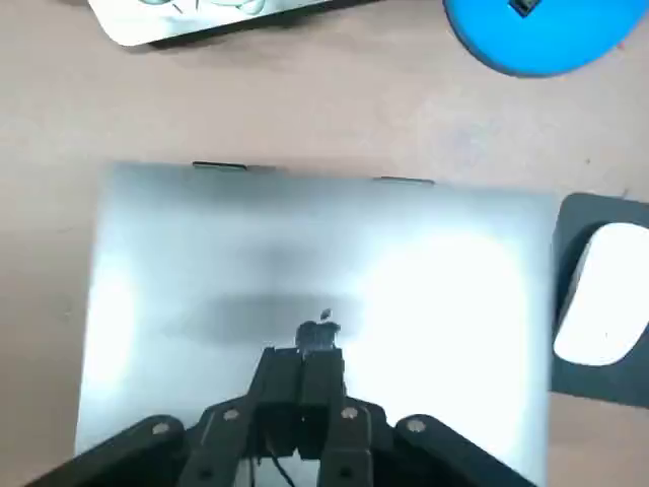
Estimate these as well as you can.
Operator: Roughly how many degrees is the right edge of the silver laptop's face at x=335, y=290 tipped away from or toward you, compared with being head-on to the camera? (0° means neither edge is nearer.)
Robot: 0 deg.
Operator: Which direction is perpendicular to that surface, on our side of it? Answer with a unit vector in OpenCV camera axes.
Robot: [-0.02, -0.13, -0.99]
